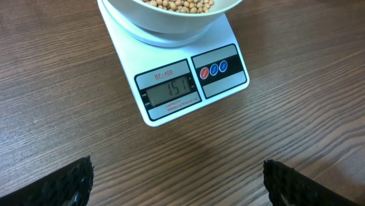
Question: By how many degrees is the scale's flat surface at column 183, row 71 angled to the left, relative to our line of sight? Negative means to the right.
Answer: -18

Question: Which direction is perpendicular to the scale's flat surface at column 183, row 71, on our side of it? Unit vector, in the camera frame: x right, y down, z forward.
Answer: (0.30, -0.04, -0.95)

